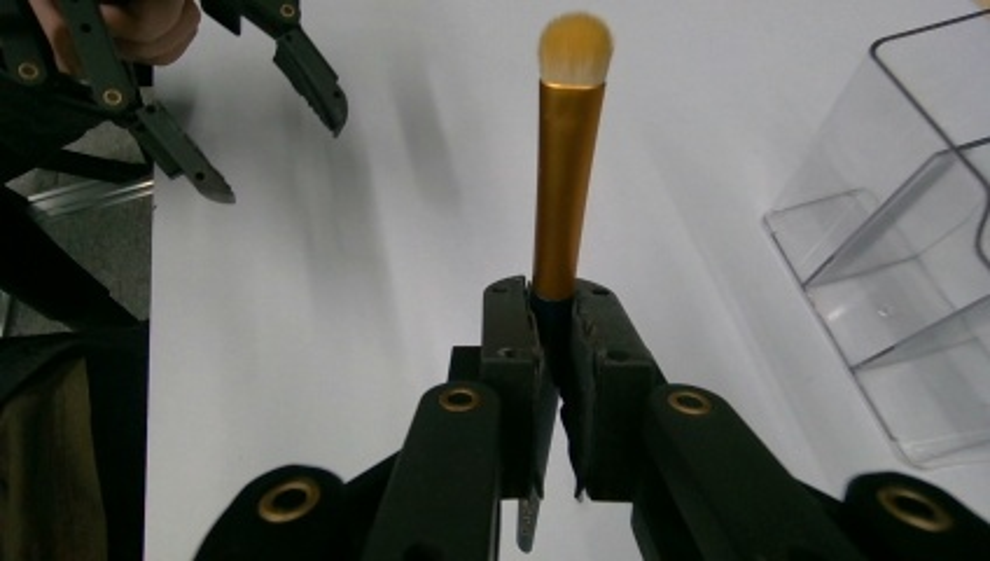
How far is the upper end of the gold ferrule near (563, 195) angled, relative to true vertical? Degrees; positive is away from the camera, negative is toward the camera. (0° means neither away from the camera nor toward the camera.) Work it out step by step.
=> Ends: upper (573, 83); lower (553, 300)
Axis, lower to upper (right, down, forward): x=-0.01, y=-0.76, z=-0.65
Up: x=-0.12, y=-0.43, z=-0.90
Result: 25
